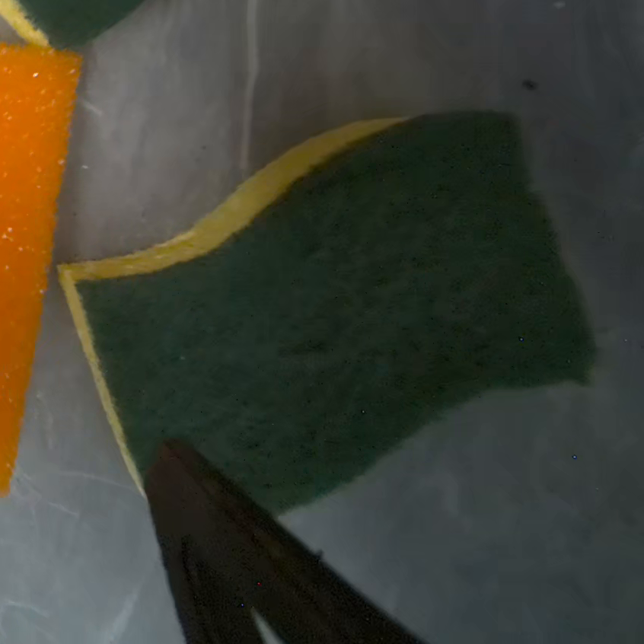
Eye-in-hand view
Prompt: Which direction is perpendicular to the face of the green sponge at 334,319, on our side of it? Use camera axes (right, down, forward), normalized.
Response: x=0.55, y=0.25, z=-0.79

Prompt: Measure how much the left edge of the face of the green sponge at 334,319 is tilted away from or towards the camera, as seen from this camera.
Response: 36 deg towards

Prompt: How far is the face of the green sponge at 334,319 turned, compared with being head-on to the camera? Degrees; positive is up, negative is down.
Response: -17

